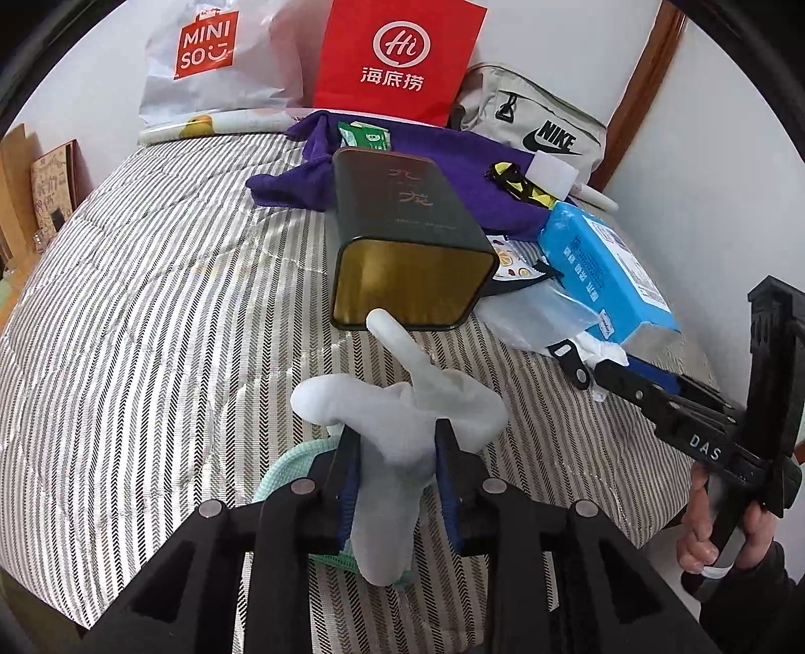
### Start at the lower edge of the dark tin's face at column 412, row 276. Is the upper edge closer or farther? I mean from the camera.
Closer

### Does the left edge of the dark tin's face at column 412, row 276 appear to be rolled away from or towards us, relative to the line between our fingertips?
Towards

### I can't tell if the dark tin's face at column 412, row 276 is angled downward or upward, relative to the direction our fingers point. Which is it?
Down

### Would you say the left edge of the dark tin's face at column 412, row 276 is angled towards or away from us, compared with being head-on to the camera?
Towards

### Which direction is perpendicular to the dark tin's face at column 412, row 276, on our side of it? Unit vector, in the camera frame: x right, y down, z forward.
x=0.17, y=0.79, z=-0.59

